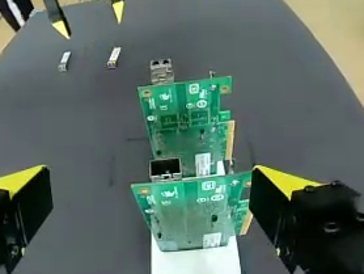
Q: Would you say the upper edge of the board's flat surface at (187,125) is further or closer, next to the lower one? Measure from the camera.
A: closer
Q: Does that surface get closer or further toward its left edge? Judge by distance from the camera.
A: closer
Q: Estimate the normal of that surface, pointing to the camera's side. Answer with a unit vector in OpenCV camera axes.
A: [0.09, 0.76, -0.64]
